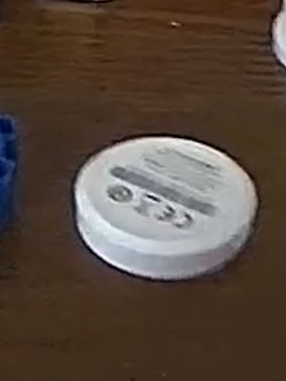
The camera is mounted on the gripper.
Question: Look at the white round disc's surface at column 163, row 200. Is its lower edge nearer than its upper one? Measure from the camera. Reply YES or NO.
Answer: YES

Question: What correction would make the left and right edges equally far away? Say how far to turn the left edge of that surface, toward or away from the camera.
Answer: turn it 4 degrees away from the camera

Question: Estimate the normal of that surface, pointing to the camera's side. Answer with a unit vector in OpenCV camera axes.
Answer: x=0.04, y=-0.74, z=-0.67

